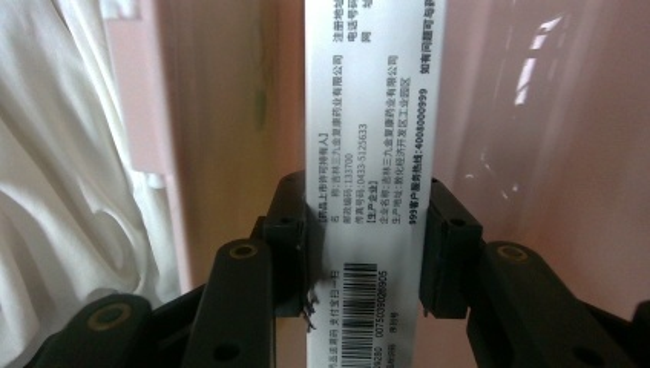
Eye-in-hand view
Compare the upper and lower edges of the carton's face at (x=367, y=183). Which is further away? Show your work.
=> Normal (right, down, forward): x=-0.01, y=0.27, z=-0.96
Result: the lower edge
